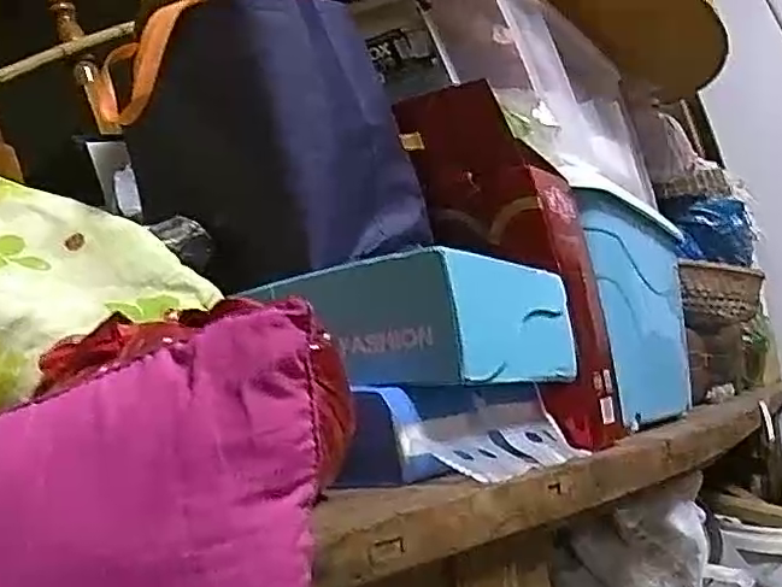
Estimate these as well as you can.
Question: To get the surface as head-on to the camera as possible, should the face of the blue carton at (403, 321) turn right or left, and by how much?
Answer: turn it right by 35 deg

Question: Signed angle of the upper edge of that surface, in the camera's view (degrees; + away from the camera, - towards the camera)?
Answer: 1

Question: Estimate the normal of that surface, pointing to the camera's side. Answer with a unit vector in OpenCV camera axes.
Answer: [-0.58, -0.04, -0.81]

